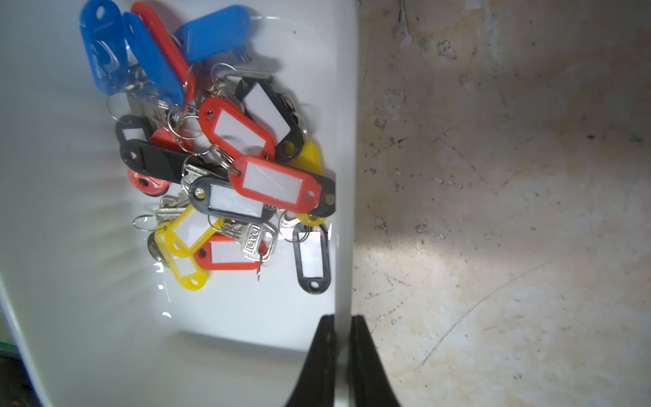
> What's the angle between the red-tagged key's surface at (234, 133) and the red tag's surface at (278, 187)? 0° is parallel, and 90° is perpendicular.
4°
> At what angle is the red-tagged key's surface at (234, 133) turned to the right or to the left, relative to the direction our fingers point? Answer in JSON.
{"direction": "left", "degrees": 3}
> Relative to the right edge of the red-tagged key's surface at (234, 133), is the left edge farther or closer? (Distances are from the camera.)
farther
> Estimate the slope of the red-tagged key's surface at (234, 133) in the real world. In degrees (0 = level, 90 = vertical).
5°
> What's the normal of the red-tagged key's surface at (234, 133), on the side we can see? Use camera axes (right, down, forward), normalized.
[-0.09, 0.26, -0.96]
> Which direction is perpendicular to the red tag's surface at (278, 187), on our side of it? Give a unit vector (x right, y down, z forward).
[-0.04, 0.20, -0.98]
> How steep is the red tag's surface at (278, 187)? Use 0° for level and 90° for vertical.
9°
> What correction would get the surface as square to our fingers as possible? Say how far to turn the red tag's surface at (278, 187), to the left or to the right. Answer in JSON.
{"turn": "none", "degrees": 0}
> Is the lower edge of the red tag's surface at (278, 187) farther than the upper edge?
yes
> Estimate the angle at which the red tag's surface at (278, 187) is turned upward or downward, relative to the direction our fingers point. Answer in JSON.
{"direction": "up", "degrees": 16}
